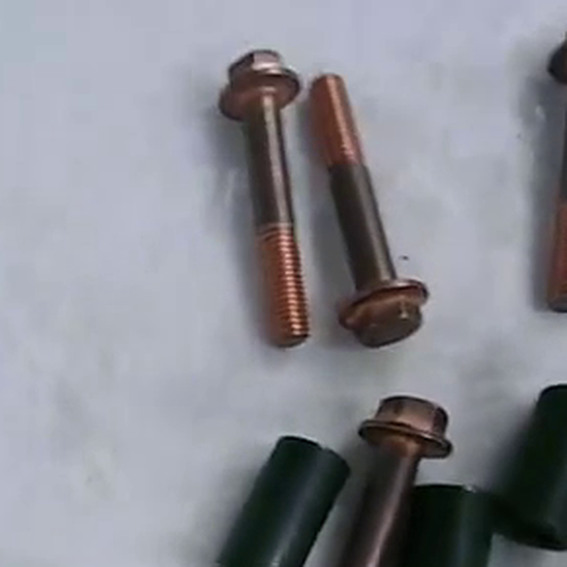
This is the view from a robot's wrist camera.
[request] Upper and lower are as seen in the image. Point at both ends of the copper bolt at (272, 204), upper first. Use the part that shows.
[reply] (253, 51) and (290, 345)
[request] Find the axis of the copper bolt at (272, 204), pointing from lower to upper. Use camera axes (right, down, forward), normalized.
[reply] x=-0.14, y=-0.91, z=0.40
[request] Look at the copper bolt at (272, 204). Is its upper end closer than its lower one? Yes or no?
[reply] no
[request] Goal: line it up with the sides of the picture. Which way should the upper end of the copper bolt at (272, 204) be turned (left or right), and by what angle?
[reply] turn it right by 7°
